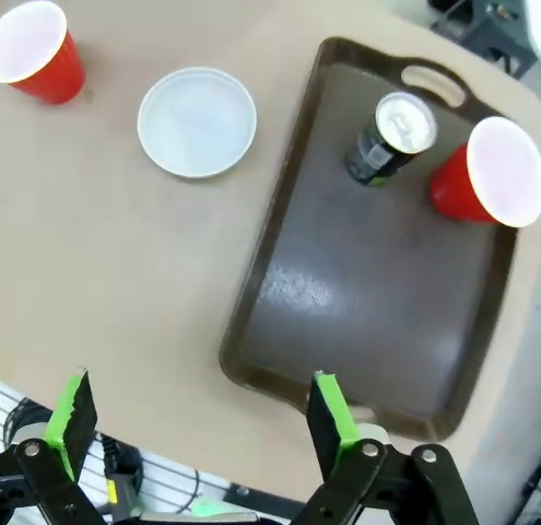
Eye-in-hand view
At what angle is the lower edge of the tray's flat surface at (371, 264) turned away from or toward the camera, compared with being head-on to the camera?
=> 1° toward
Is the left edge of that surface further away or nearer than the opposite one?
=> nearer
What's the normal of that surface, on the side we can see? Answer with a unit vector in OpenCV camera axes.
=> [0.09, -0.02, -1.00]
